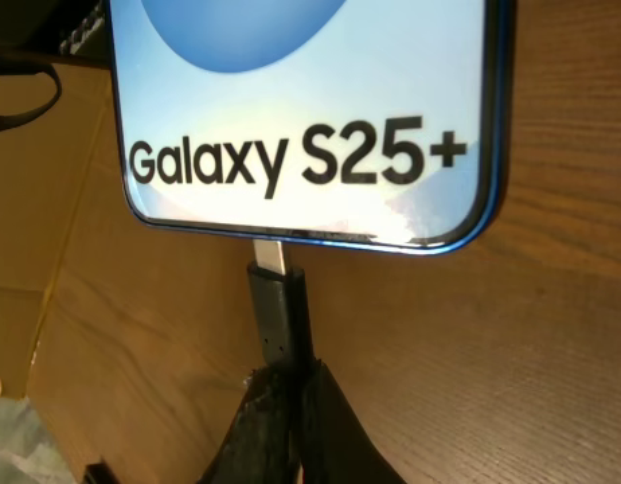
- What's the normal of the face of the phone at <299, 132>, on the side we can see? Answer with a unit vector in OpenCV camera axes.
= [-0.43, 0.23, -0.87]
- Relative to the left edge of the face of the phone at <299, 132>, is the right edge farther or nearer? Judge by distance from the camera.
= nearer
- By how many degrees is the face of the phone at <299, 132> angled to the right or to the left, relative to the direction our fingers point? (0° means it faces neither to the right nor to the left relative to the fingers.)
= 29 degrees left
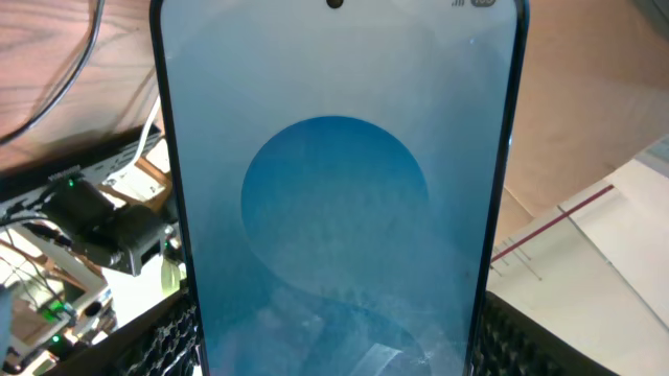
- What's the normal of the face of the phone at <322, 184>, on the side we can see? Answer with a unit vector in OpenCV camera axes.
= [-0.03, 0.30, -0.95]
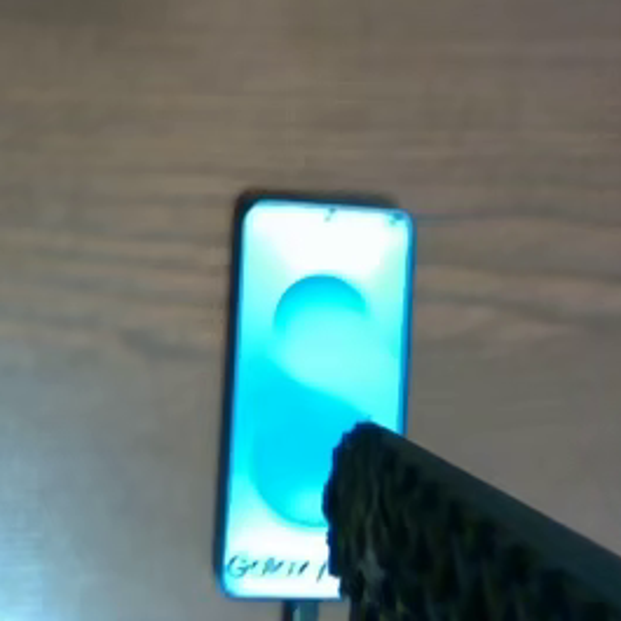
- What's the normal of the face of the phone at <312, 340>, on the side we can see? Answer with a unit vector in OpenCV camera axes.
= [0.48, 0.09, -0.87]
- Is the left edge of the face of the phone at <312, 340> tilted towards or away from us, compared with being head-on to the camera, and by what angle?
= 29 degrees towards
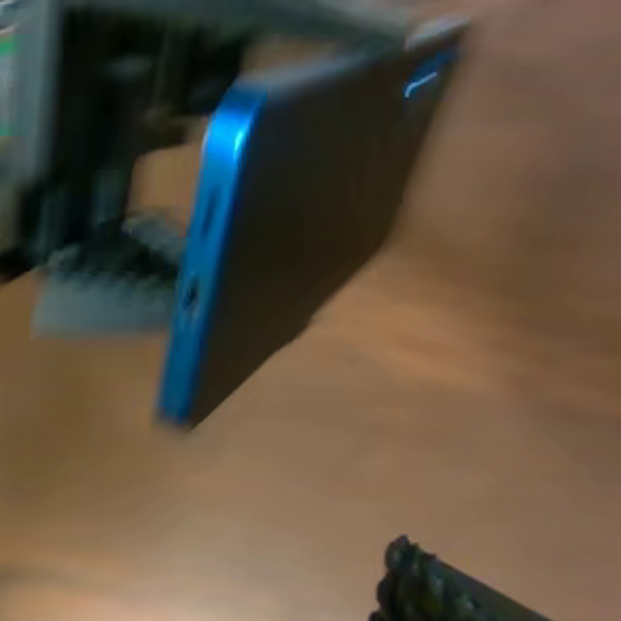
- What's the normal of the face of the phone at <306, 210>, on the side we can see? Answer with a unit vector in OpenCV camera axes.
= [0.89, 0.39, -0.22]
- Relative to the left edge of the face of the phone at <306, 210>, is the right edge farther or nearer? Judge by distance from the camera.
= farther
